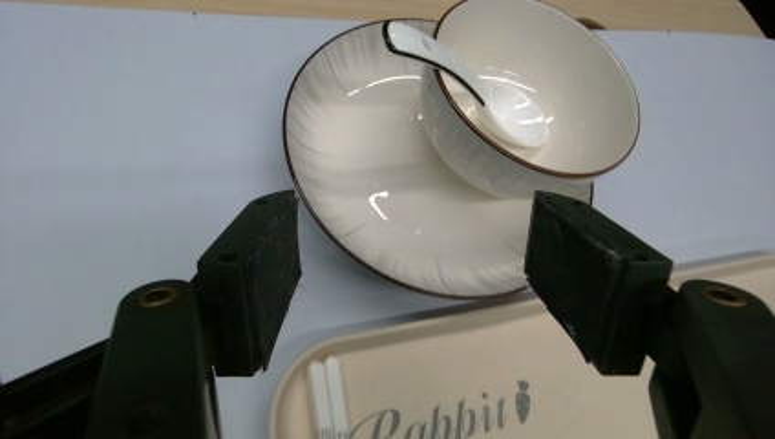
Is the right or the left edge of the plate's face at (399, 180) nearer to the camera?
The left edge.
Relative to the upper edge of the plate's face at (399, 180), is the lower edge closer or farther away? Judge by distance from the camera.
Closer.
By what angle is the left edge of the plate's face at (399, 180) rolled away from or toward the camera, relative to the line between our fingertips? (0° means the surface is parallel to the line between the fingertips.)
Toward the camera by 14 deg.
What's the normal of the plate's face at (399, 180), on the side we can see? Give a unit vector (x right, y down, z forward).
[0.24, -0.37, -0.90]
